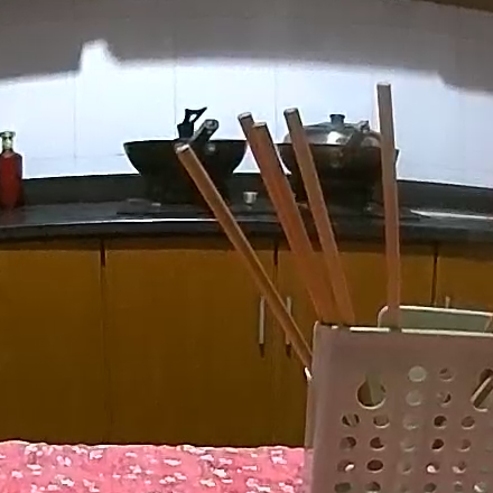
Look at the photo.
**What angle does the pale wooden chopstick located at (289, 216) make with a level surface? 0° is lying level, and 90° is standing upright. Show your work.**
Ends: lower (326, 322); upper (248, 111)
Axis, upper to lower (right, down, forward): (0.34, 0.83, 0.45)
Up: (0.03, -1.00, -0.09)
Result: 59°.

